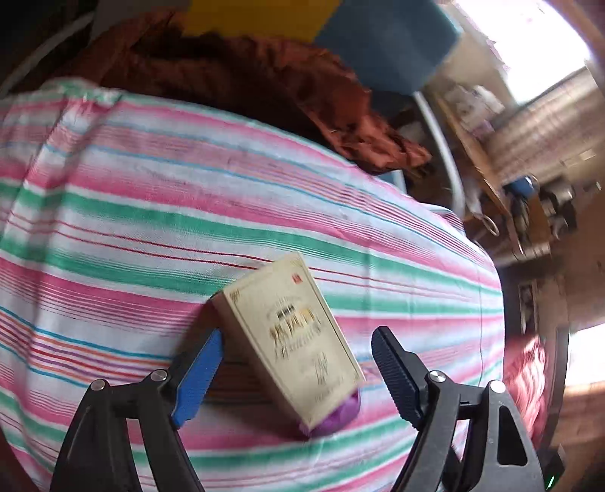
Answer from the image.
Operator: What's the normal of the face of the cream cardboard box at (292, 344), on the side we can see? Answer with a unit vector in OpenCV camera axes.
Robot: x=0.45, y=-0.29, z=-0.84
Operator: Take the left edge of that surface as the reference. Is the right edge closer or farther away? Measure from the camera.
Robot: farther away
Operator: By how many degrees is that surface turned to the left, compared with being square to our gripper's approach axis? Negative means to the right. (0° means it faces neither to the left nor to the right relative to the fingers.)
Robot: -28
